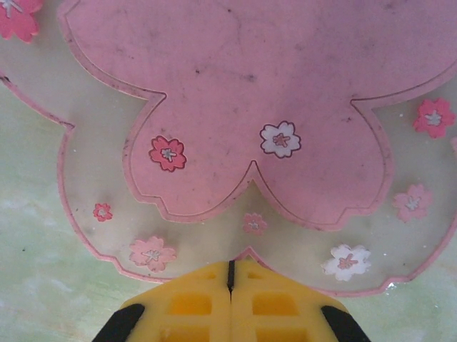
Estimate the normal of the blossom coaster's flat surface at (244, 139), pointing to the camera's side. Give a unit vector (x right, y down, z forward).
(-0.09, 0.36, -0.93)
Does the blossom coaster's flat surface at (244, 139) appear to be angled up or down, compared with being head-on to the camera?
Down
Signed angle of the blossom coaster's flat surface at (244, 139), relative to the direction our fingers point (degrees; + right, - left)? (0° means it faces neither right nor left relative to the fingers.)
-4
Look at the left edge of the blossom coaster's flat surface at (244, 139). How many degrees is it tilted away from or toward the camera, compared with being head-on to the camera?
Away from the camera by 2°
